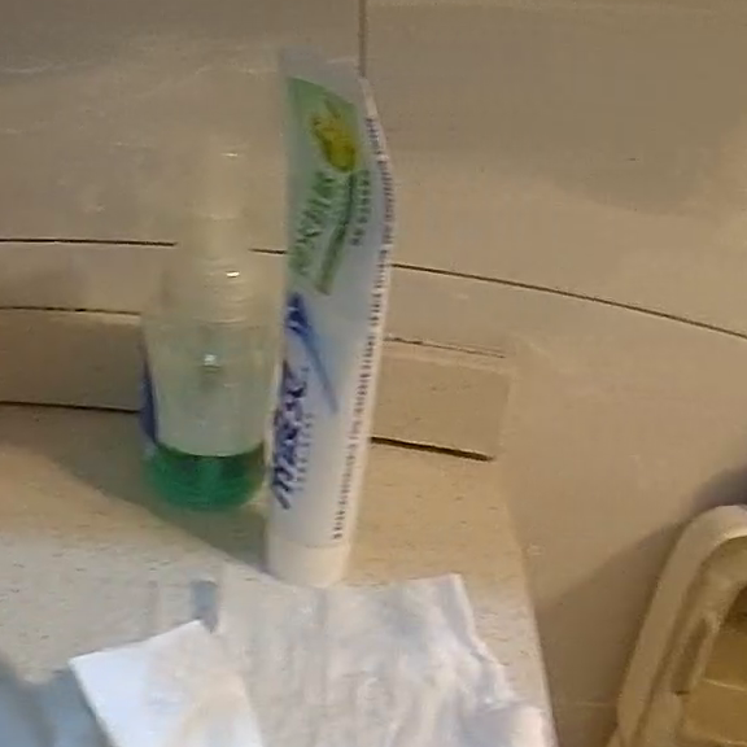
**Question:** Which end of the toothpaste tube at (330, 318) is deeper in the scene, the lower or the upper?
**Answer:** lower

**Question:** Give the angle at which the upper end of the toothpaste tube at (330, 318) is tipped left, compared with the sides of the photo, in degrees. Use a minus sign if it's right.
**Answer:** -4

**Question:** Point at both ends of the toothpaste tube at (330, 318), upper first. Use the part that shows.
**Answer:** (341, 54) and (301, 584)

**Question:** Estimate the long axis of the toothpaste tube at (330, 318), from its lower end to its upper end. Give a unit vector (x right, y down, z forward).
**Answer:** [0.13, -0.93, -0.35]

